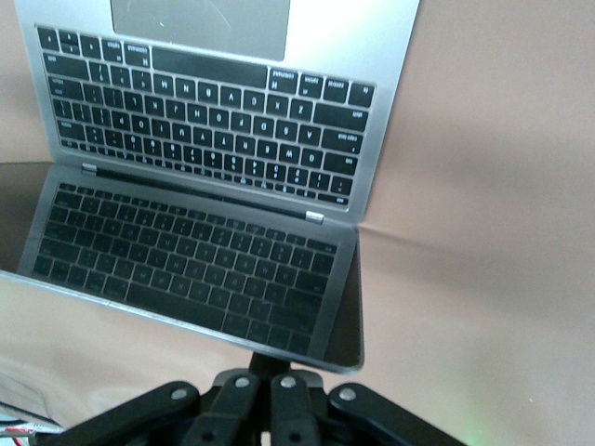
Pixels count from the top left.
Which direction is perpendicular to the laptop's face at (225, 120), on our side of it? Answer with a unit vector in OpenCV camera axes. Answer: x=-0.19, y=0.48, z=-0.86
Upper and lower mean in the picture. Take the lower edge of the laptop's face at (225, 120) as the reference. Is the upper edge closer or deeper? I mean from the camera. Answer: Closer
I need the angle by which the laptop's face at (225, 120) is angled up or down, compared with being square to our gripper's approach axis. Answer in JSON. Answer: {"direction": "down", "degrees": 22}
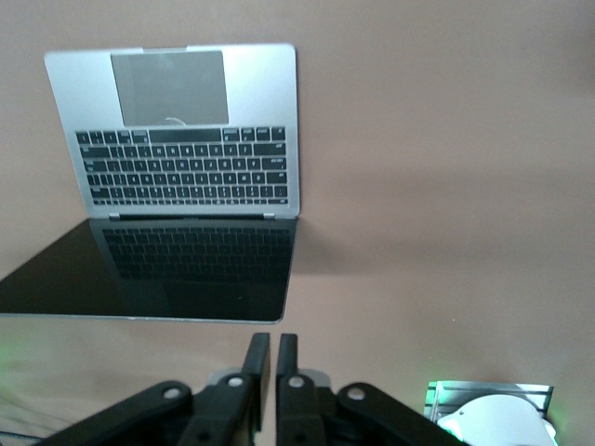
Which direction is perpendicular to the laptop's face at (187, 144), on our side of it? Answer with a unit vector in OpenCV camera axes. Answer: x=-0.08, y=0.37, z=-0.92
